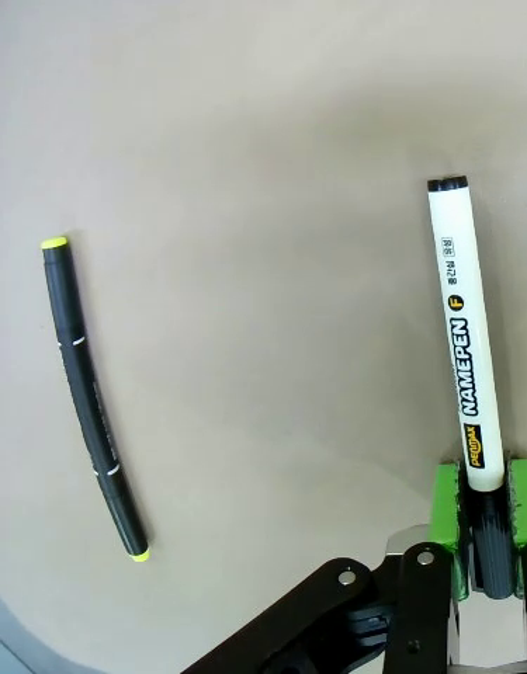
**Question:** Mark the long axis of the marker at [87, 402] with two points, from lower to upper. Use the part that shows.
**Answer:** [143, 561] and [55, 237]

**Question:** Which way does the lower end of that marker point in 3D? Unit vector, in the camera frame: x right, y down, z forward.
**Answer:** (0.10, 0.93, 0.34)

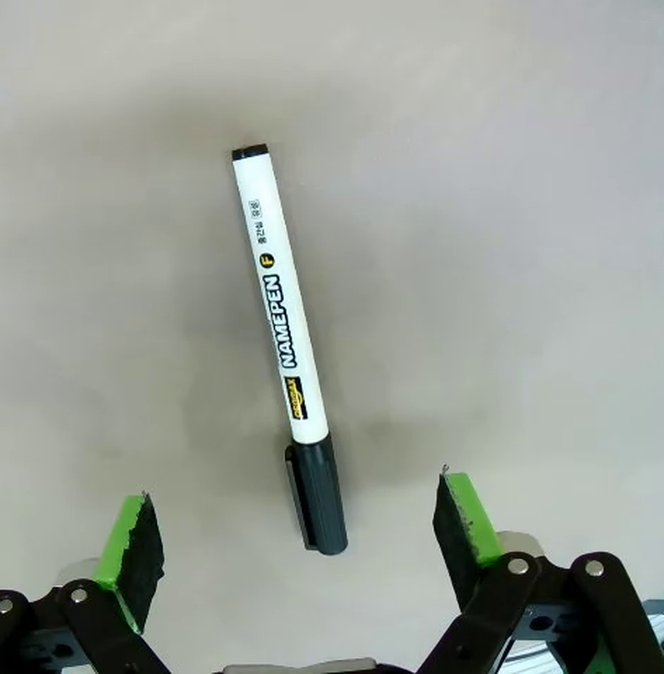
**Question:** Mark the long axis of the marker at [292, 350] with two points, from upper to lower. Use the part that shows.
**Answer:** [252, 146] and [329, 555]

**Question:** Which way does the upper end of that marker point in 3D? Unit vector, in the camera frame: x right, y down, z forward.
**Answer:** (-0.15, -0.93, -0.34)

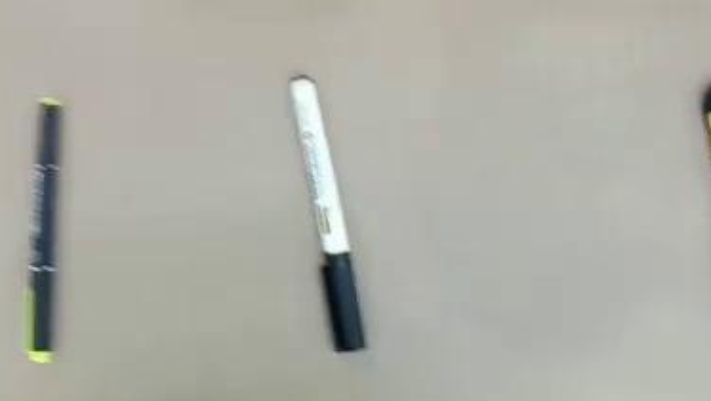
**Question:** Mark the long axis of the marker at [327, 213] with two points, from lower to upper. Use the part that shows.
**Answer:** [351, 351] and [301, 76]

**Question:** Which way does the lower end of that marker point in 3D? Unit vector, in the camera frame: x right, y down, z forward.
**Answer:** (0.18, 0.98, -0.10)

